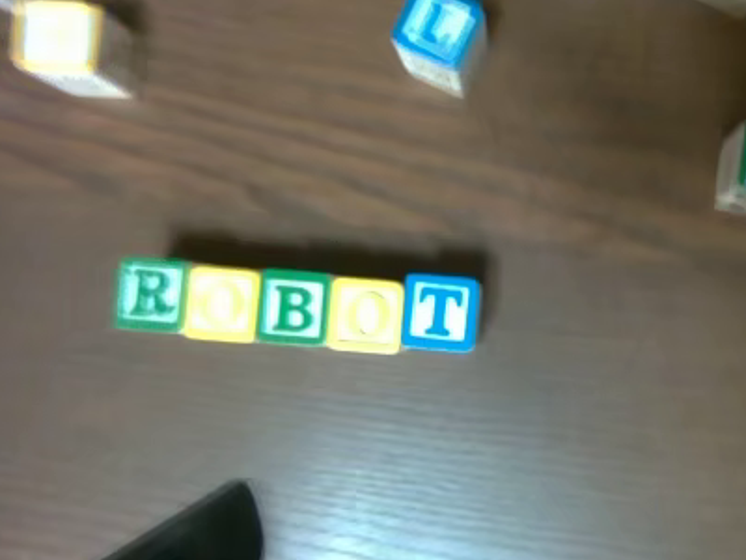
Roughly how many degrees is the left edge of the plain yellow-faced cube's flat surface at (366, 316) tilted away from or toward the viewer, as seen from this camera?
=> away by 15°
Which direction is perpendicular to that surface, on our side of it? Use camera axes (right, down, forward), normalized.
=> x=-0.24, y=-0.06, z=-0.97
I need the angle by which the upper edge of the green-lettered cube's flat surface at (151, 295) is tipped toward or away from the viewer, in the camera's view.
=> away by 3°
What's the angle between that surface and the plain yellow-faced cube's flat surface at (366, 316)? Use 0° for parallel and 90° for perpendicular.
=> 2°
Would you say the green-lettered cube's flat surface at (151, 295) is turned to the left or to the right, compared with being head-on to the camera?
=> left
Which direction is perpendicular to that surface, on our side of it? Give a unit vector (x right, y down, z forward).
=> x=-0.28, y=-0.07, z=-0.96
